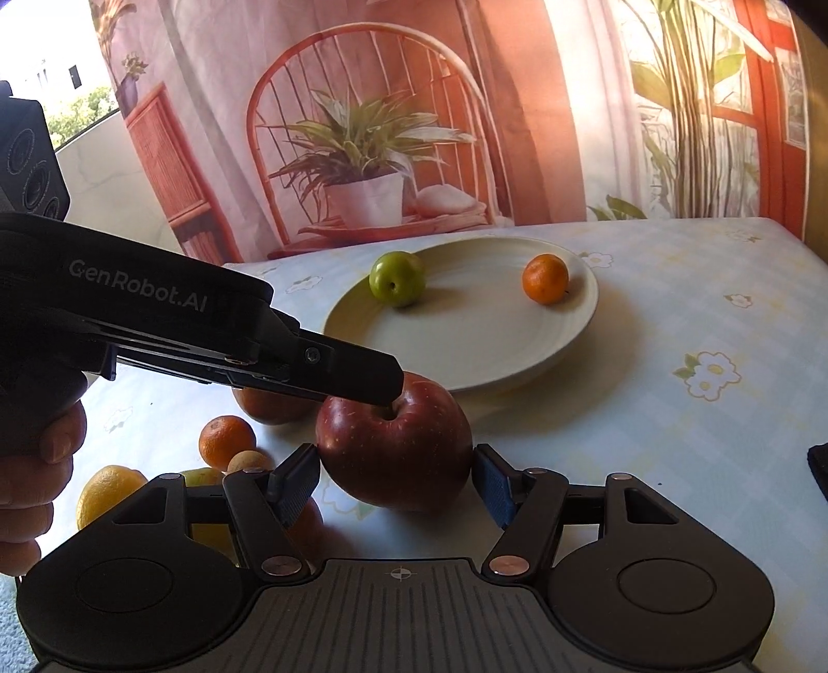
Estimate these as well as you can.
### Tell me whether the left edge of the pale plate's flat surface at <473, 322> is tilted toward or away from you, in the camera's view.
away

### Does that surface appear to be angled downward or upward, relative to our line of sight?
up

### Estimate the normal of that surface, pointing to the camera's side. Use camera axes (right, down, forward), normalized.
x=-0.27, y=-0.78, z=-0.57

